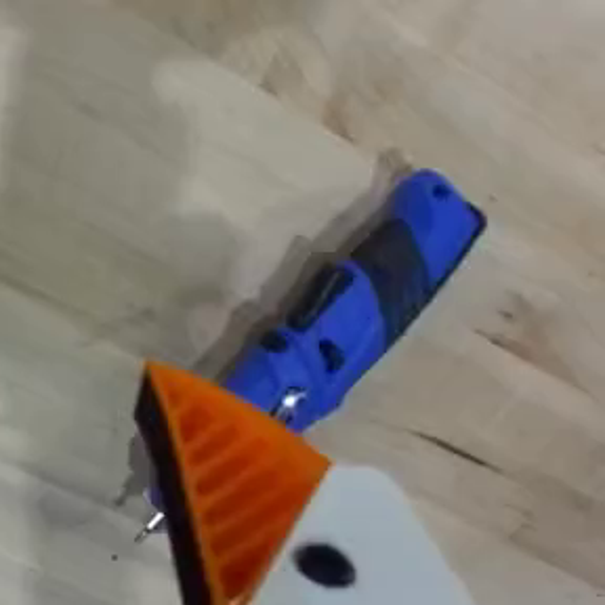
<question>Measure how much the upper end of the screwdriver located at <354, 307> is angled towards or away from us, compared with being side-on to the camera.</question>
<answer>Away from us by 4°.</answer>
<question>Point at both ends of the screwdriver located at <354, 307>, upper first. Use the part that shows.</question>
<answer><465, 190> and <255, 410></answer>
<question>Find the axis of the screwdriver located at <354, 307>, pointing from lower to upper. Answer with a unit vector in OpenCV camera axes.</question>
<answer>x=0.64, y=-0.77, z=0.05</answer>
